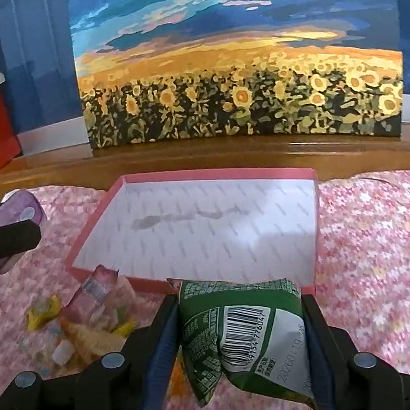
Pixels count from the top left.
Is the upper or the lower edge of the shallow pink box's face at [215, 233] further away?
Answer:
Upper.
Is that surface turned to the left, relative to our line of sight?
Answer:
Yes.
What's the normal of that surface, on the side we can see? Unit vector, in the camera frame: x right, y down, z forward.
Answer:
[-0.22, -0.74, -0.63]
